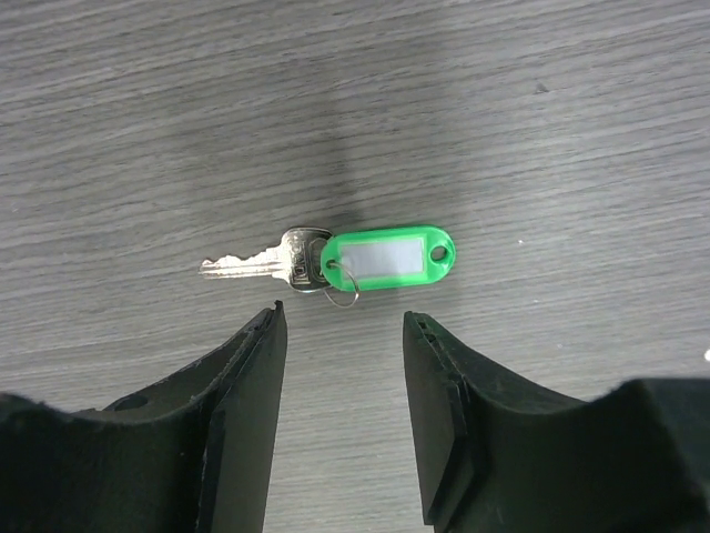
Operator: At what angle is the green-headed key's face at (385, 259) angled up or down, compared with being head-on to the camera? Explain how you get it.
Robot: Normal (right, down, forward): [-0.06, 0.35, -0.94]
Result: Down by 20°
